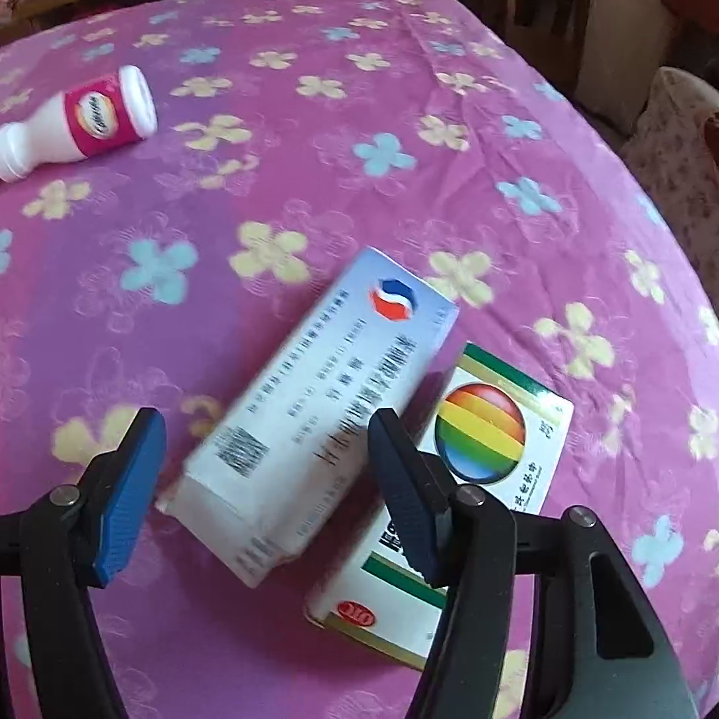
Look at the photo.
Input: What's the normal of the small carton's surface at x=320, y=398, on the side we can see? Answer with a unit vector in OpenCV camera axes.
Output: (0.18, -0.41, -0.89)
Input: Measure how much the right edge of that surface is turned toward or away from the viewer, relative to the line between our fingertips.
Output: Toward the viewer by 2°.
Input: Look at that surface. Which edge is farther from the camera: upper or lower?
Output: The upper edge.
